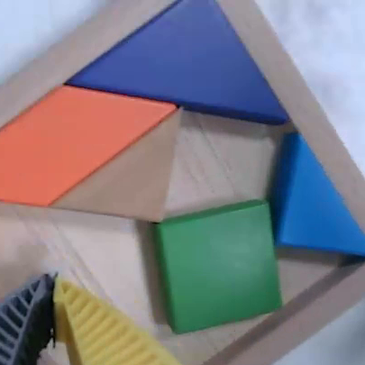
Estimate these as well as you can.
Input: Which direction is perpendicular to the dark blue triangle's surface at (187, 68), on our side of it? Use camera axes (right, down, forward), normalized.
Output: x=0.33, y=0.00, z=-0.94
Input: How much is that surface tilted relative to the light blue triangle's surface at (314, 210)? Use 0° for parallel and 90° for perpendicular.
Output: 3°
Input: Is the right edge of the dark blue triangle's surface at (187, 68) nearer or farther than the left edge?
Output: farther
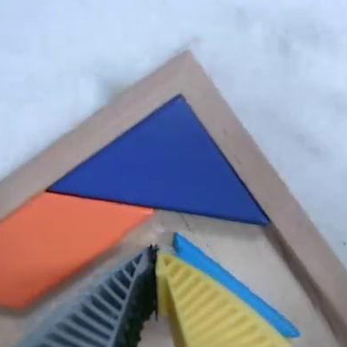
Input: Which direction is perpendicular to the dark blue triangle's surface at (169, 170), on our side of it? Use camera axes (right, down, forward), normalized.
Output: x=0.00, y=-0.06, z=-1.00
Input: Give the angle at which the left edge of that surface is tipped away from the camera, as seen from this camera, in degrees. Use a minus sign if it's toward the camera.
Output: 1
